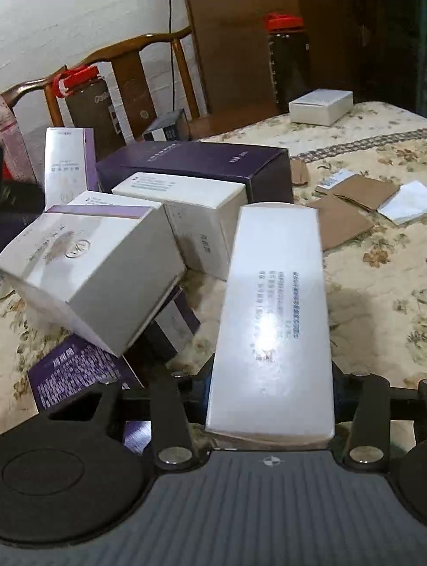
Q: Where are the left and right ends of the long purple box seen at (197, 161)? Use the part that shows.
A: (98, 154) and (296, 175)
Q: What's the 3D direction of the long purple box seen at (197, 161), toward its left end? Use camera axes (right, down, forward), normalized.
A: [-0.80, -0.29, 0.53]
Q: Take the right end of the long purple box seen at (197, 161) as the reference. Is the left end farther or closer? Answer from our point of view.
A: farther
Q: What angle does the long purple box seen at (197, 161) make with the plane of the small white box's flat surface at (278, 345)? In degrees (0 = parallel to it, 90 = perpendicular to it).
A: 2 degrees
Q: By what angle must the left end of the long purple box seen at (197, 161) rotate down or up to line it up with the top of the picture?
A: turn it down by 6 degrees
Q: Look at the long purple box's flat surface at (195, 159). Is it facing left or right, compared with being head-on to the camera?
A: left
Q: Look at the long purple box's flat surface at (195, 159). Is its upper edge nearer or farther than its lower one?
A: farther
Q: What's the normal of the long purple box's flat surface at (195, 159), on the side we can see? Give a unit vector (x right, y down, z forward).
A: [-0.25, -0.67, -0.70]
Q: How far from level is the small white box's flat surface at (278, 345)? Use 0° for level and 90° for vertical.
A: 5 degrees
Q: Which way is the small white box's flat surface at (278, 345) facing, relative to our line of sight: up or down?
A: up
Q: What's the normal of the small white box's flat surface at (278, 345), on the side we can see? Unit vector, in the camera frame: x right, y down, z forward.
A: [-0.16, -0.70, -0.69]
